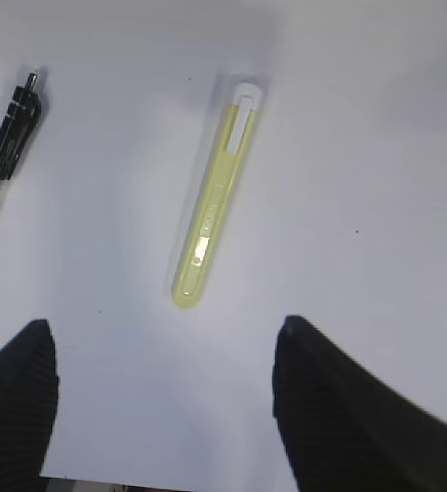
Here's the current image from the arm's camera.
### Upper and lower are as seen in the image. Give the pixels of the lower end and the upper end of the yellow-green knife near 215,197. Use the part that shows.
181,307 and 252,83

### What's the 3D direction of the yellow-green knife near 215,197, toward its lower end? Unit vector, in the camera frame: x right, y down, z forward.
x=-0.30, y=0.90, z=0.31

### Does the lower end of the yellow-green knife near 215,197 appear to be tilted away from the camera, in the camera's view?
yes

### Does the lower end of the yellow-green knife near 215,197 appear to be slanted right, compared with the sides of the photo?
no

